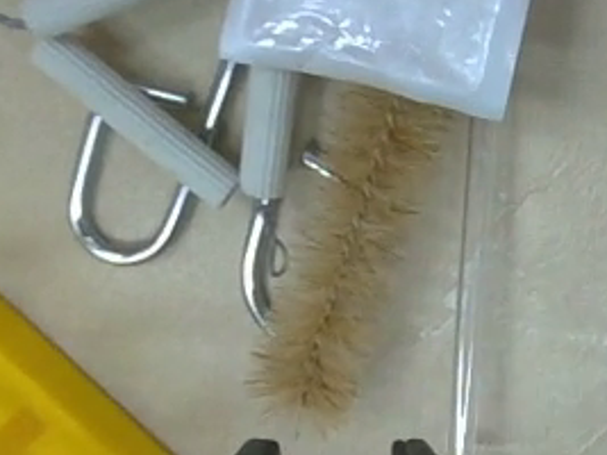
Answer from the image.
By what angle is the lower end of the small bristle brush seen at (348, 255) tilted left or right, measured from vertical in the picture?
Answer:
18 deg left
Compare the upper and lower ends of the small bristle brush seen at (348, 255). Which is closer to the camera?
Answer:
Upper
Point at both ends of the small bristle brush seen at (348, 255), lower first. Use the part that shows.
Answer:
(298, 411) and (400, 94)
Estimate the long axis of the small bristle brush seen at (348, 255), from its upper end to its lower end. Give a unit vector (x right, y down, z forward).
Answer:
[-0.29, 0.93, 0.24]
